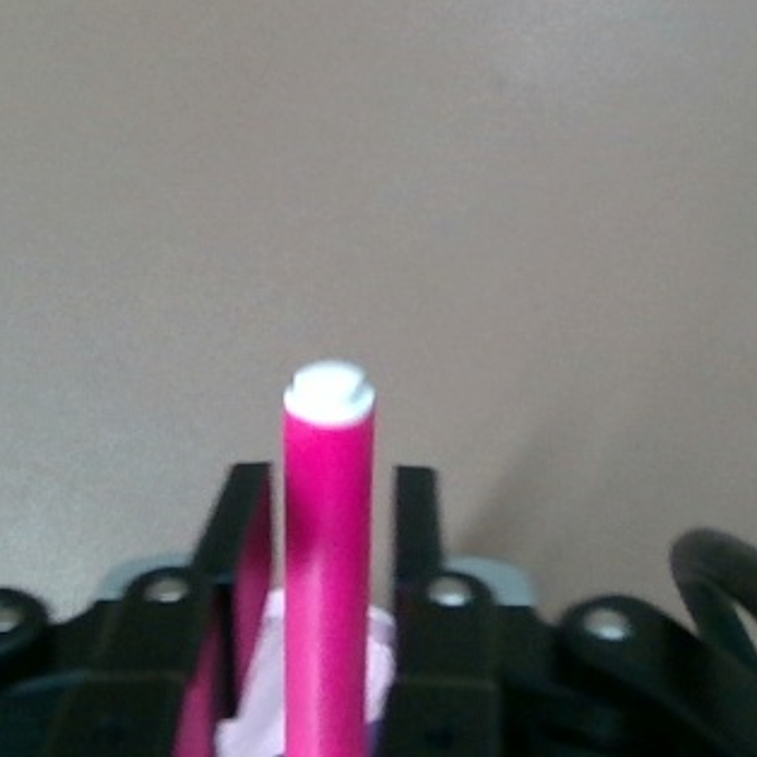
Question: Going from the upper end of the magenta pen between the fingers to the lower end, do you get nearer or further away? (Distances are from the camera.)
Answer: further away

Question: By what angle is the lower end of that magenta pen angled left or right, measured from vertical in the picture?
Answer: 2° left

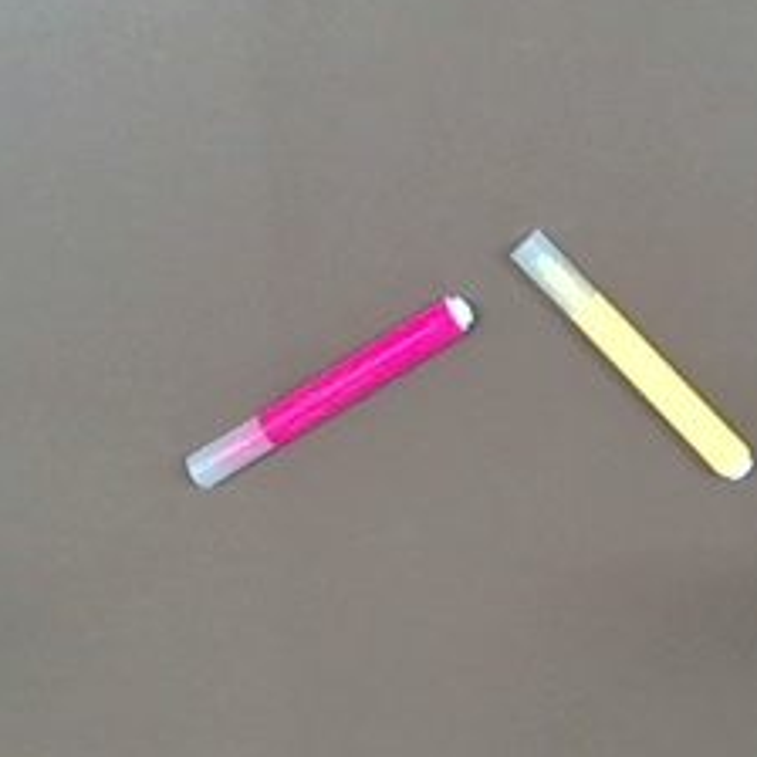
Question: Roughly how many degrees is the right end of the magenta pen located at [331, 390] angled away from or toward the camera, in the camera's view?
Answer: 12° toward the camera

